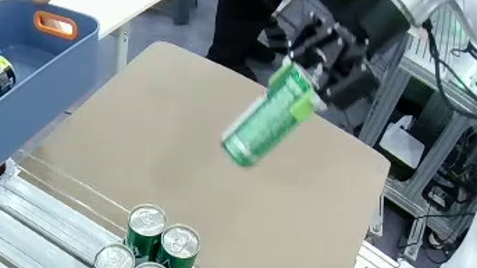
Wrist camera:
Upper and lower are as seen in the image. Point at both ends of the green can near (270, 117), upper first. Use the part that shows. (309, 75) and (232, 158)
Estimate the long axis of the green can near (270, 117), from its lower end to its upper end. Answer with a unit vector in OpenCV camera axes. (0.64, -0.70, -0.31)
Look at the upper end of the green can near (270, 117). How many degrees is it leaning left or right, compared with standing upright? 22 degrees right
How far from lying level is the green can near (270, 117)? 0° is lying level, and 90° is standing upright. 59 degrees
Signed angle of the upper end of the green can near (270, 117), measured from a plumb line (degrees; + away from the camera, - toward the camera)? 23
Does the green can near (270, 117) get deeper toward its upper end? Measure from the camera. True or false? false
